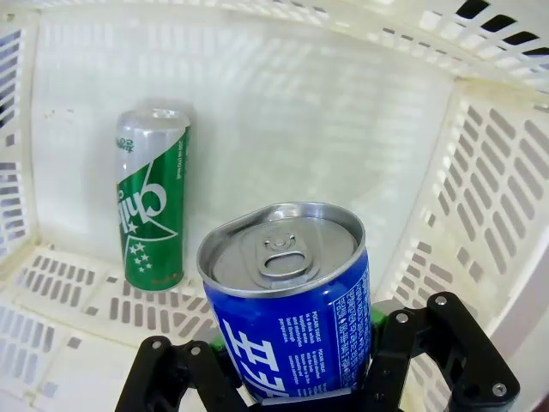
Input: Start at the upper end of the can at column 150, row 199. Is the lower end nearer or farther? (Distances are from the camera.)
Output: farther
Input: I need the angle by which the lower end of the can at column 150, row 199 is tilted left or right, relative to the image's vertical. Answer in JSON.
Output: {"direction": "right", "degrees": 1}
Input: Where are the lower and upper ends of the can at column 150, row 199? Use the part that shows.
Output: column 156, row 290 and column 152, row 108
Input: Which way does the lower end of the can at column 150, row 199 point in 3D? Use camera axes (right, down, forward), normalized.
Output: [-0.13, 0.91, 0.38]
